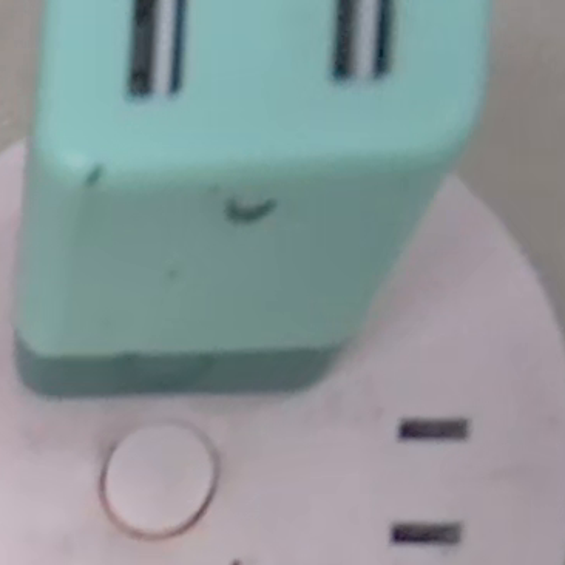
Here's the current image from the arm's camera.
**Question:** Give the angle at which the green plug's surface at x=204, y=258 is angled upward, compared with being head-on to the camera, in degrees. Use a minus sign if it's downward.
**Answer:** -61

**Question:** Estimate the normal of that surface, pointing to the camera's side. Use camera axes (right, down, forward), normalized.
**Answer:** [0.04, 0.88, -0.47]

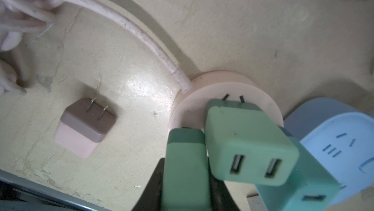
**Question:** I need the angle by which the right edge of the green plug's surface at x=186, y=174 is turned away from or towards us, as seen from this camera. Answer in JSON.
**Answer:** {"direction": "away", "degrees": 1}

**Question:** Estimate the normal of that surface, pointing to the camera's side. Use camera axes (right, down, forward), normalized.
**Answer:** [0.02, -0.77, -0.63]

